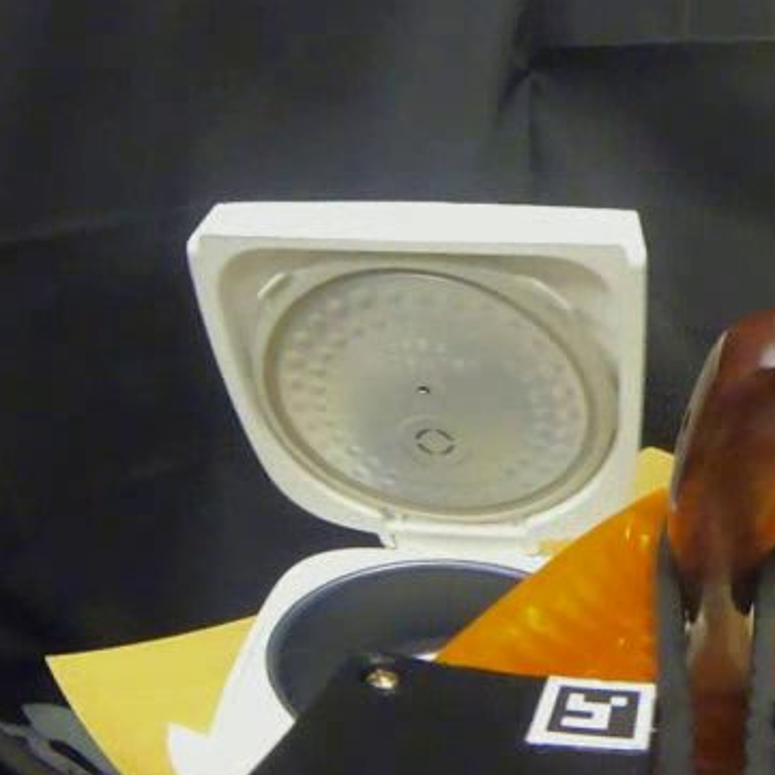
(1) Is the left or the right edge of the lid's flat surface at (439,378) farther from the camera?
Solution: Left.
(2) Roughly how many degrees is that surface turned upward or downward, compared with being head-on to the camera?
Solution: 33° down.
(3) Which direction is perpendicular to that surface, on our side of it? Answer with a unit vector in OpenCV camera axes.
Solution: [-0.26, 0.55, -0.79]
